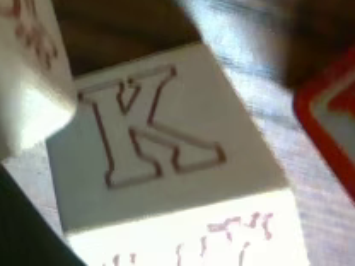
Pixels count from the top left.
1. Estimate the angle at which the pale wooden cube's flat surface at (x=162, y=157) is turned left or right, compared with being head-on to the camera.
13 degrees left.
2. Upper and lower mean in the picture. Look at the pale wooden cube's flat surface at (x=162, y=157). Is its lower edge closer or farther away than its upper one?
Closer.
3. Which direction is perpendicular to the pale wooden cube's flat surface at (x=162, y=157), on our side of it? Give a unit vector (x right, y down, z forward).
[-0.17, -0.63, -0.76]
